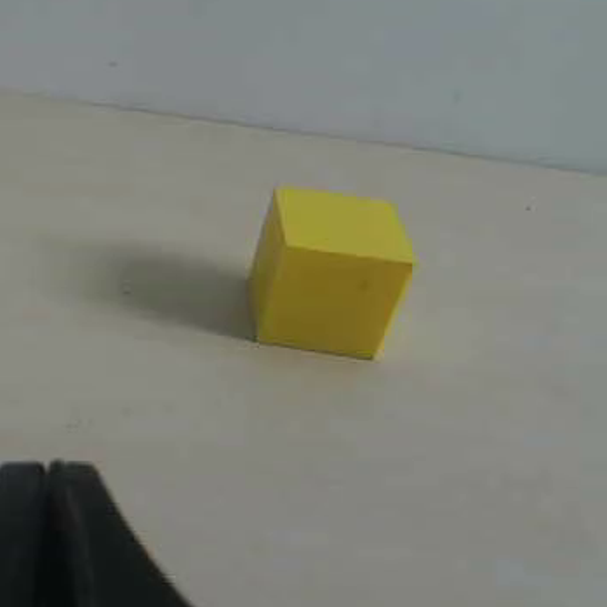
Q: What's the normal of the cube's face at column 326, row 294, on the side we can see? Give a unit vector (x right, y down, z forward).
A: (0.07, 0.58, -0.81)
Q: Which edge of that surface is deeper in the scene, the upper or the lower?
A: The lower edge.
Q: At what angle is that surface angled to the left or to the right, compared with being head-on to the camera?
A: To the right by 6 degrees.
